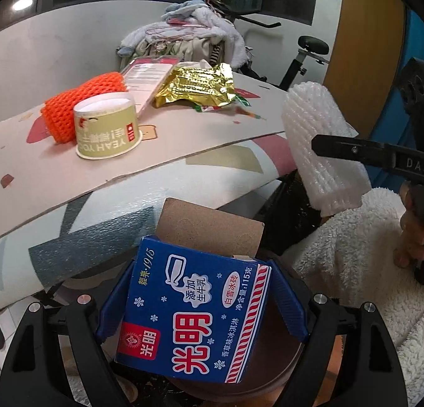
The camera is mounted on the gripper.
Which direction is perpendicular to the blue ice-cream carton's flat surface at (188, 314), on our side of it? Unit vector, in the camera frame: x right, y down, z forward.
[0.20, -0.28, -0.94]
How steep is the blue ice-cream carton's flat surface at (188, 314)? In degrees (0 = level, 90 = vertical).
23 degrees
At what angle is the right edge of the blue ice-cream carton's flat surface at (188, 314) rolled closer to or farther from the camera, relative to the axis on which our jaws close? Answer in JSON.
{"direction": "farther", "degrees": 8}
